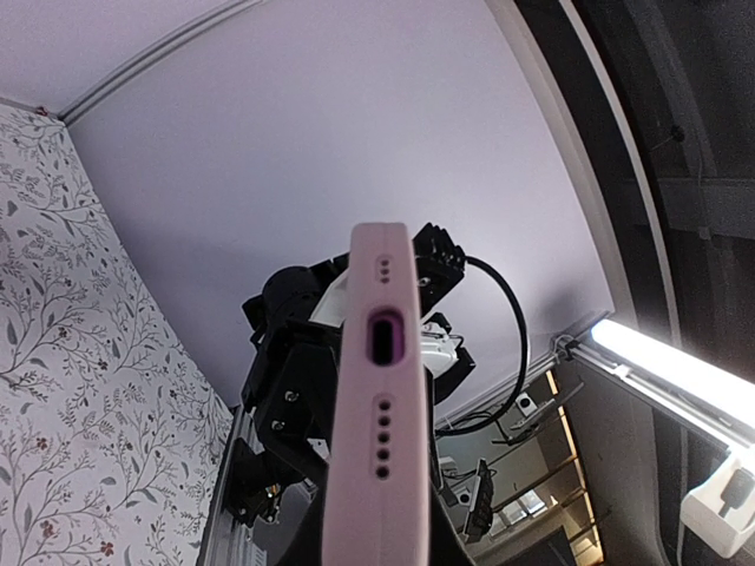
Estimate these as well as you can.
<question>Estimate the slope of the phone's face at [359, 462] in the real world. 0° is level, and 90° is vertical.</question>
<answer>73°.</answer>
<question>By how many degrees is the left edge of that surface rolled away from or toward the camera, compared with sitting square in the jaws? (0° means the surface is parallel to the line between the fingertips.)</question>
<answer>Toward the camera by 1°.</answer>
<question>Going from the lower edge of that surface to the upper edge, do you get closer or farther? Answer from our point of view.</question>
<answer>Farther.</answer>
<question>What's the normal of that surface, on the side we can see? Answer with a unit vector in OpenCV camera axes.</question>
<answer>x=0.02, y=-0.64, z=-0.77</answer>
